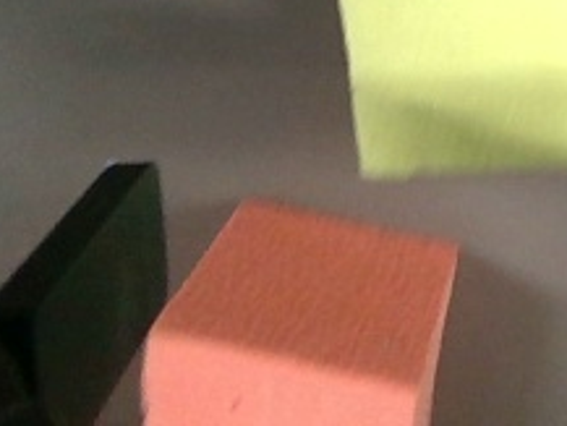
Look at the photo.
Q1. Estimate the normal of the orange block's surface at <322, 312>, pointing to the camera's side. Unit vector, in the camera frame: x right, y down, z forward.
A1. [0.12, -0.86, -0.49]

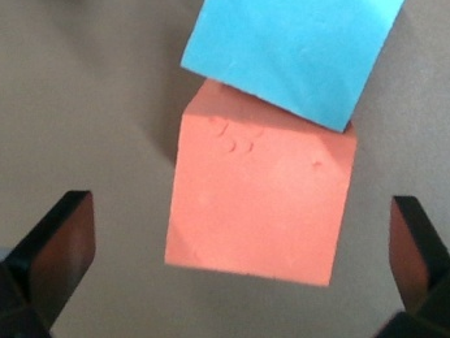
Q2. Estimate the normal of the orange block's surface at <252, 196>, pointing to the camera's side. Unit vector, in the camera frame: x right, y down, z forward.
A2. [-0.13, 0.42, -0.90]

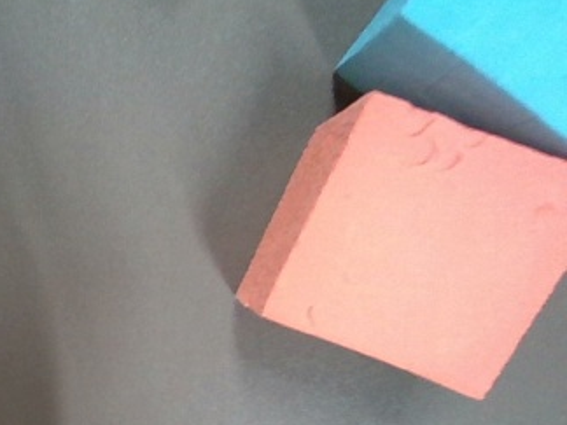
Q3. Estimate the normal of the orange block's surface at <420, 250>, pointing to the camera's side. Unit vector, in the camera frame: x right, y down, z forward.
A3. [0.21, -0.03, -0.98]

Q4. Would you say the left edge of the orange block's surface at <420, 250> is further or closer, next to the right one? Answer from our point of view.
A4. closer

